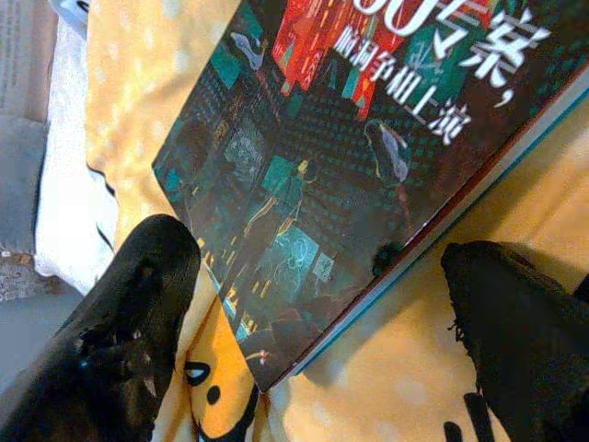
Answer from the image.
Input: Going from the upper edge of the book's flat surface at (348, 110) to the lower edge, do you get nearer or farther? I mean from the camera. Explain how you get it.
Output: Normal (right, down, forward): x=-0.77, y=-0.08, z=-0.64
Result: nearer
